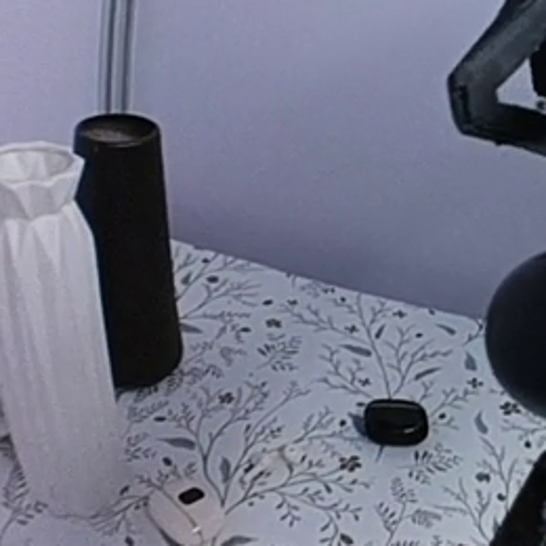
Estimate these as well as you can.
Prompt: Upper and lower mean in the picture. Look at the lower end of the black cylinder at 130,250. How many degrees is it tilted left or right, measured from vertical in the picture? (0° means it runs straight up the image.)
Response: 8 deg right

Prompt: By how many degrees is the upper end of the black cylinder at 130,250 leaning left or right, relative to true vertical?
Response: 4 deg left

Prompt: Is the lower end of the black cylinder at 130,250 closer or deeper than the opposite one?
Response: Deeper

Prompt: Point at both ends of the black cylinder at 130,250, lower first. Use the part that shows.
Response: 155,385 and 118,113

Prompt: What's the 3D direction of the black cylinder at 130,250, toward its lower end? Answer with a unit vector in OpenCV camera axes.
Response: [0.05, 0.89, 0.46]

